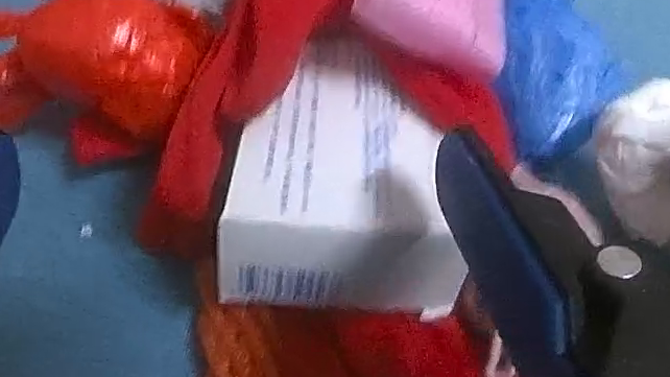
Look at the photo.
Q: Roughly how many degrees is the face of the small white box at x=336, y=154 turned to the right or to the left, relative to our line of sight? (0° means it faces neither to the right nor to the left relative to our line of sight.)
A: 6° right
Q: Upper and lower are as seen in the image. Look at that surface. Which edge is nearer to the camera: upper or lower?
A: lower
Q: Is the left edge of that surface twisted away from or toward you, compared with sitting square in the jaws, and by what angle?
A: 2° away
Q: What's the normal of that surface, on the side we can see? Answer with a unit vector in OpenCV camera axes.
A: (0.08, -0.65, -0.75)
